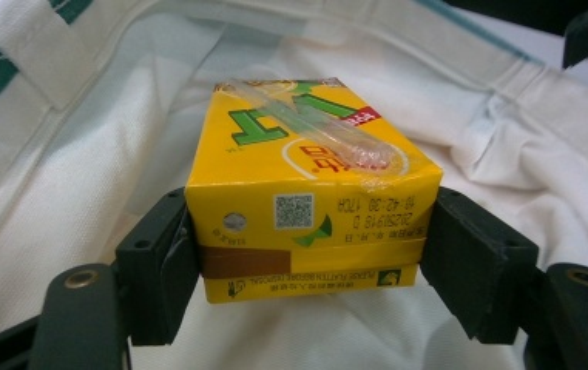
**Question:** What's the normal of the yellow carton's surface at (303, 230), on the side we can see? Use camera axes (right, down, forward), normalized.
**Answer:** [0.10, 0.41, -0.91]

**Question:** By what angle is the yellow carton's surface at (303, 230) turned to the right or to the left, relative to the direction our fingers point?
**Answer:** 3° to the right

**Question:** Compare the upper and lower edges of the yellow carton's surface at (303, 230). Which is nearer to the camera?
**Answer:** the upper edge

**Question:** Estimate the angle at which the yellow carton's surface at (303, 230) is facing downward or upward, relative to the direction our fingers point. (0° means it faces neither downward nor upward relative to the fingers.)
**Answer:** 5° downward

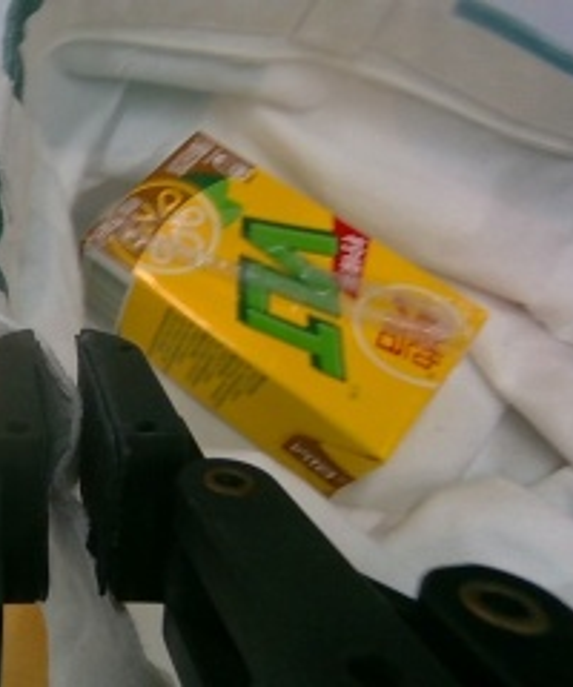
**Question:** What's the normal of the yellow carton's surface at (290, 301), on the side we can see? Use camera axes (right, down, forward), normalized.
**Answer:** [0.39, -0.44, -0.81]

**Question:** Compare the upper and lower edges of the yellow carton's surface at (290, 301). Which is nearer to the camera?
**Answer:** the lower edge

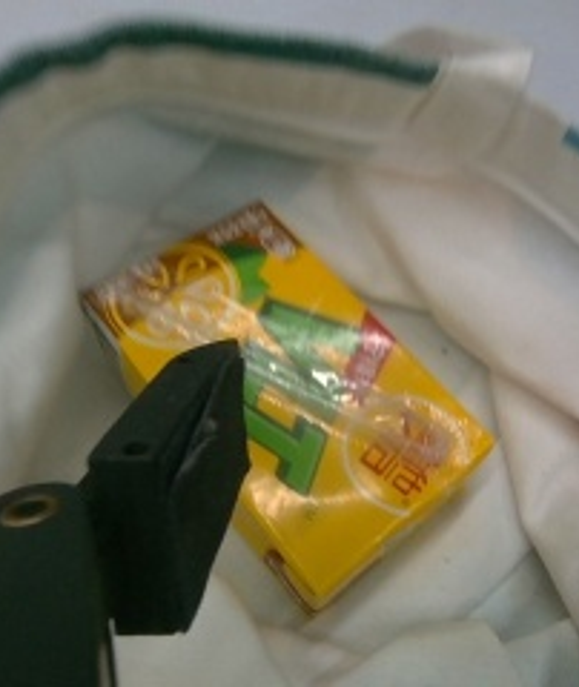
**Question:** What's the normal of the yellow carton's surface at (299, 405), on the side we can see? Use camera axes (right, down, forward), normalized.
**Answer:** [0.07, -0.50, -0.86]

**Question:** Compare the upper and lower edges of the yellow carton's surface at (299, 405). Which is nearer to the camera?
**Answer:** the lower edge

